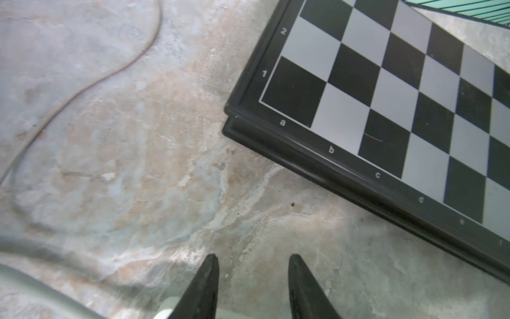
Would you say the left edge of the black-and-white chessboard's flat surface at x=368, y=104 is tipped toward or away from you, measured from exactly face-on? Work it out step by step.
Normal (right, down, forward): x=0.19, y=-0.20, z=-0.96
Result: Toward me
